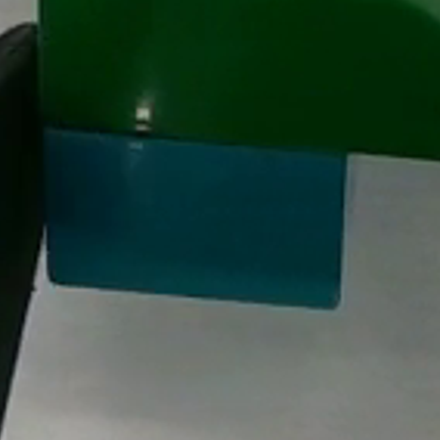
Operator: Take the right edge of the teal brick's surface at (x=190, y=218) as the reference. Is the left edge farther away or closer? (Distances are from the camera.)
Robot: farther away
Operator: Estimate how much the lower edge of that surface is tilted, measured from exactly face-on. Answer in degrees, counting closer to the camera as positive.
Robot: -35
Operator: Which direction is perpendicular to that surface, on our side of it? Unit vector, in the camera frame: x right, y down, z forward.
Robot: x=-0.14, y=0.56, z=-0.81
